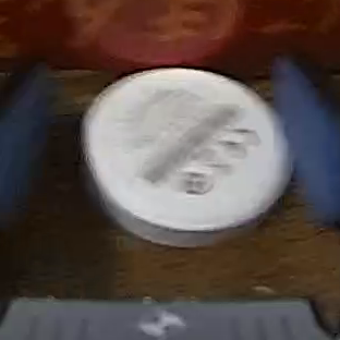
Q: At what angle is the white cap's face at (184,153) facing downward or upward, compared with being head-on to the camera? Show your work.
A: Normal (right, down, forward): [0.09, -0.53, -0.85]
Result: 33 degrees upward
